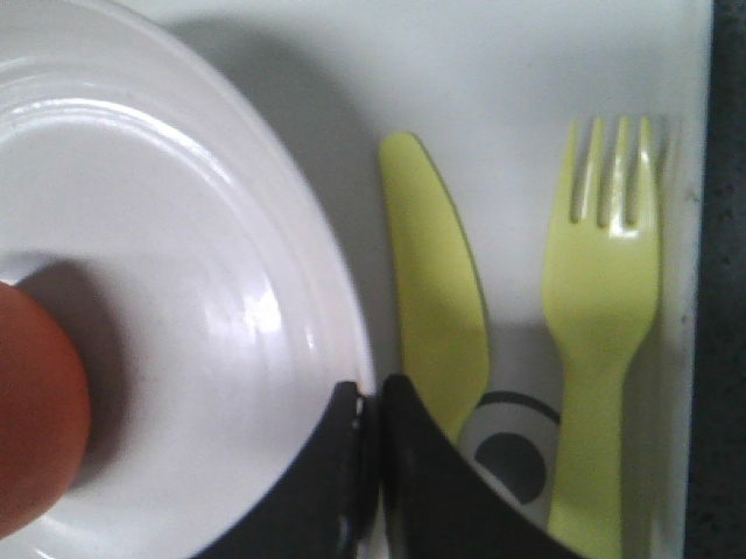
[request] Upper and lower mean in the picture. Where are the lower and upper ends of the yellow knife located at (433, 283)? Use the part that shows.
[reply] (457, 441) and (409, 130)
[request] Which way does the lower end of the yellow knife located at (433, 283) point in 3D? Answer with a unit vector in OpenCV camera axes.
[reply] x=0.13, y=0.98, z=-0.17
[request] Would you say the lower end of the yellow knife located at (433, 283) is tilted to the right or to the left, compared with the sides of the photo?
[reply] Right
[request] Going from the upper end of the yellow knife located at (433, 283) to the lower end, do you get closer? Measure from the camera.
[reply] Yes
